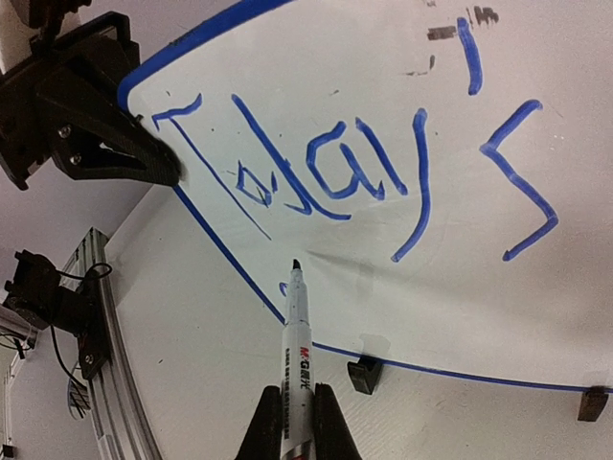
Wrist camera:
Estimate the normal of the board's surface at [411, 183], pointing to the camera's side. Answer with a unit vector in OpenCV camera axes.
[-0.40, 0.72, -0.57]
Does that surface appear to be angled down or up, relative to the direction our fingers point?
down
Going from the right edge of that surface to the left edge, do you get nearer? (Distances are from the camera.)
no
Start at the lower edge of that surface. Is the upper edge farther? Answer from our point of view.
no
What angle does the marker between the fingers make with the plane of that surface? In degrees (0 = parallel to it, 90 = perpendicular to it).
61°
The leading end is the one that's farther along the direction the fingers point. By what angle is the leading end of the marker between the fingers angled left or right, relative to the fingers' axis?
0°
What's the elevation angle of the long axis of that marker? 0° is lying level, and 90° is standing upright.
17°
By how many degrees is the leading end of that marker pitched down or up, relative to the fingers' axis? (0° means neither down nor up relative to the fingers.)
up by 10°
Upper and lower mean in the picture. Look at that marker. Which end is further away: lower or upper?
upper
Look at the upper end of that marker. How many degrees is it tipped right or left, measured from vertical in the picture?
0°
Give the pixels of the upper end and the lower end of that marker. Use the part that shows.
[297, 260] and [297, 459]
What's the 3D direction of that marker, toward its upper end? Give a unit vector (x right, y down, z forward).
[-0.02, -0.58, 0.81]
